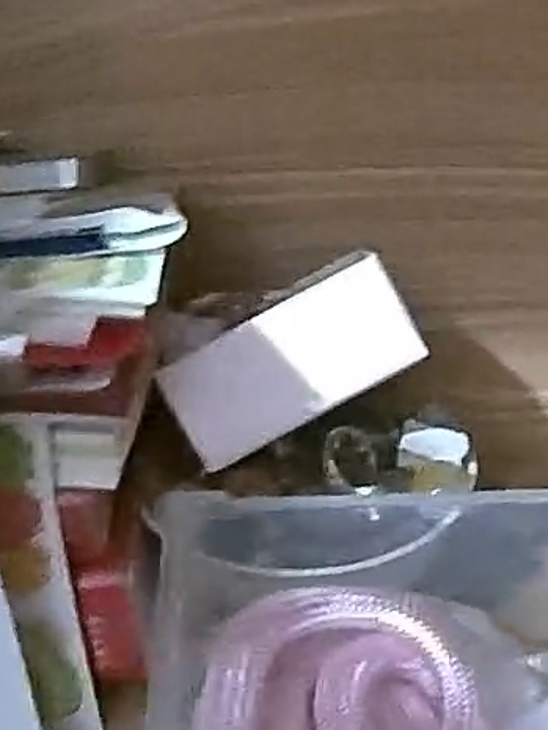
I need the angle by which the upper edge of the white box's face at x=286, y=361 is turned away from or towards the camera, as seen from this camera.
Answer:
towards the camera by 10°
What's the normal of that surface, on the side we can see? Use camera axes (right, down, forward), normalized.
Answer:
[-0.03, 0.18, -0.98]
